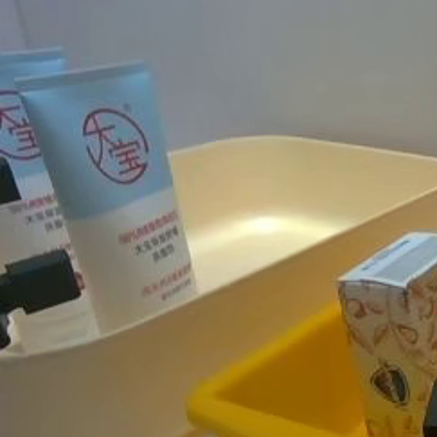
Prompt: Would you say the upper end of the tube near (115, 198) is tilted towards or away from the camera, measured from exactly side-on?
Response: towards

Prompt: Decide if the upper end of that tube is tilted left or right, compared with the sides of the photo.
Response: left

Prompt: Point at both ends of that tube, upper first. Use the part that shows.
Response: (80, 66) and (149, 322)

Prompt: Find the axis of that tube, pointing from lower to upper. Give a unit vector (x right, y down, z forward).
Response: (-0.17, -0.94, -0.30)

